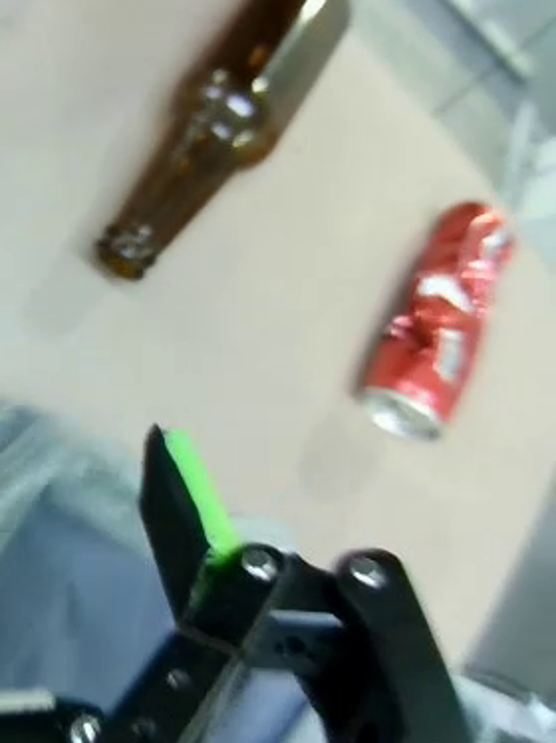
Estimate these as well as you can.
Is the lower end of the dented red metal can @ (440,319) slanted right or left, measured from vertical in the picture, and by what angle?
22° left
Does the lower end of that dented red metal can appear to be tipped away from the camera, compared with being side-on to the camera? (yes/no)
No
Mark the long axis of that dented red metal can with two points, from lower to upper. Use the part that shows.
(389,431) and (483,203)
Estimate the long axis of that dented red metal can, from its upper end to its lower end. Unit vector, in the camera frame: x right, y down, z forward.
[-0.48, 0.84, -0.27]
